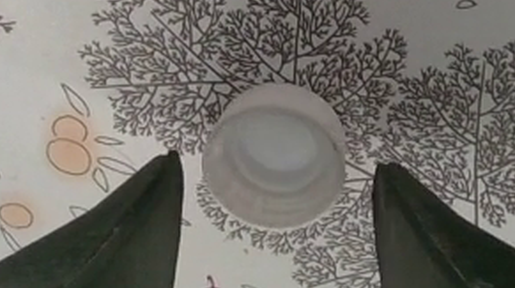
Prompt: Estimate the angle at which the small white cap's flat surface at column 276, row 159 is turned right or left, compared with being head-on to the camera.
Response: 3 degrees left

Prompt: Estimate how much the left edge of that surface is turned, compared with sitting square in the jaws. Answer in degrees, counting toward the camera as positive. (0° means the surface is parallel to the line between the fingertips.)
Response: -2

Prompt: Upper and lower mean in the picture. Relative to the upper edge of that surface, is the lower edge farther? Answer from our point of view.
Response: Yes

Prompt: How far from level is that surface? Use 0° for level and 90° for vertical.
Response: 8 degrees

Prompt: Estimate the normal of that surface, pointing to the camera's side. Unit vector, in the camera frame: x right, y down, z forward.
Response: x=-0.08, y=0.38, z=-0.92

